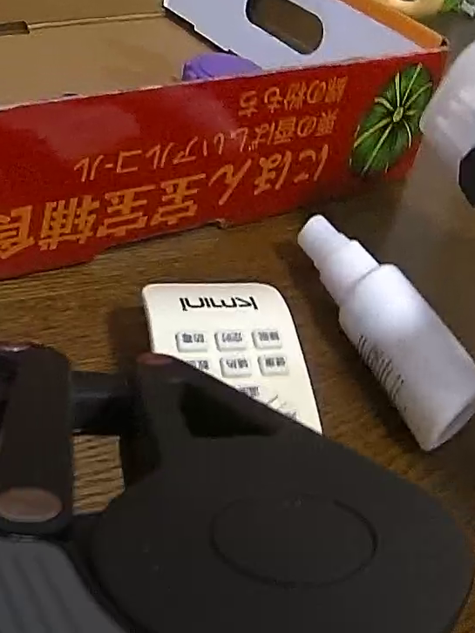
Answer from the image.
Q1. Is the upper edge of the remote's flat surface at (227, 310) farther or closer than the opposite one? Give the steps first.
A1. Normal (right, down, forward): x=0.31, y=-0.66, z=-0.69
Result: farther

